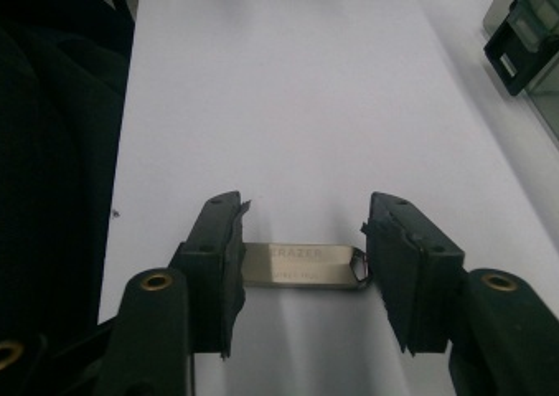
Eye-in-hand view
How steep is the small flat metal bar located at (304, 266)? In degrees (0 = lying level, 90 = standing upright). 2 degrees
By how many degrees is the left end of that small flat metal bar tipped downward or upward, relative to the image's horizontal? 2 degrees up
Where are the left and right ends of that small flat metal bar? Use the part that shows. (243, 263) and (366, 268)
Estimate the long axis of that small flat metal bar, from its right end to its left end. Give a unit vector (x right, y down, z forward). x=-1.00, y=-0.03, z=0.04
